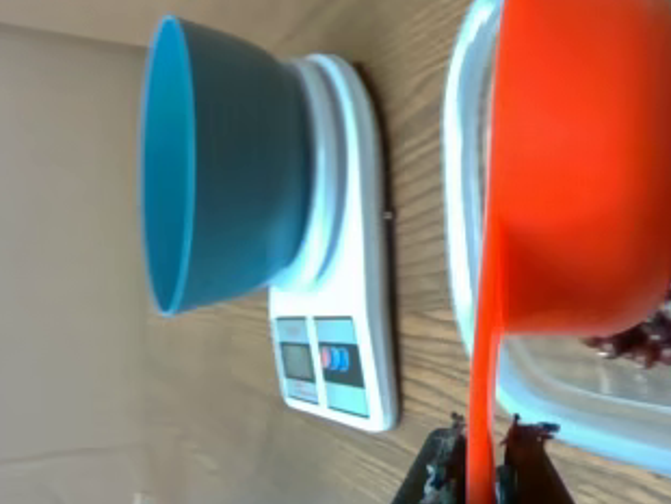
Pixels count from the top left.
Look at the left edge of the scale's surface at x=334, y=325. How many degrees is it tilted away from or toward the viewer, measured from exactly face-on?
Away from the viewer by 68 deg
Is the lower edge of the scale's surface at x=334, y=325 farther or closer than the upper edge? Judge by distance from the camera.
Farther
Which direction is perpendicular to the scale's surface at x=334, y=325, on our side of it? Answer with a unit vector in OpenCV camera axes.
x=-0.91, y=0.12, z=-0.39
